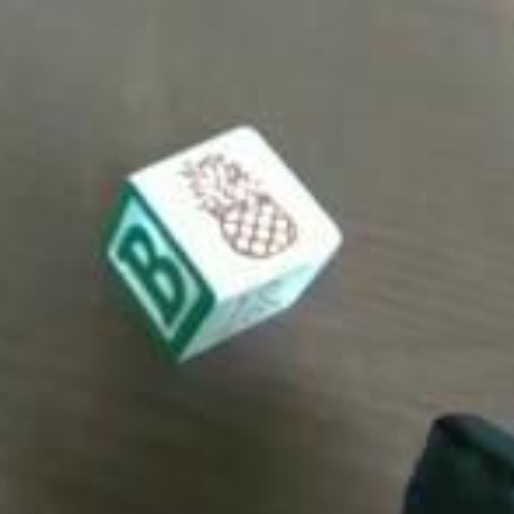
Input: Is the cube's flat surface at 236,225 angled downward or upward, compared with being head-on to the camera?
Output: Upward
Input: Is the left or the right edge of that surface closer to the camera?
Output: The left edge
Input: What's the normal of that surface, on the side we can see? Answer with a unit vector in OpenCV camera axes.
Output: [0.31, -0.47, -0.82]
